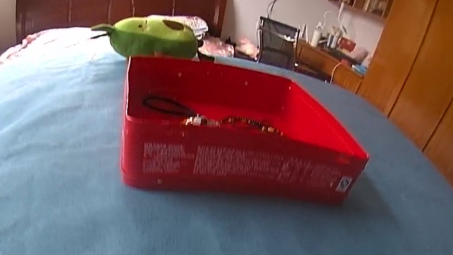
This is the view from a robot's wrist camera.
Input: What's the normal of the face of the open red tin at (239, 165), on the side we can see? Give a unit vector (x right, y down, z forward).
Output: (0.23, 0.44, -0.87)
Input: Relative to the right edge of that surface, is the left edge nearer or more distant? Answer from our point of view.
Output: Nearer.
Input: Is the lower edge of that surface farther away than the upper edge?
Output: Yep.
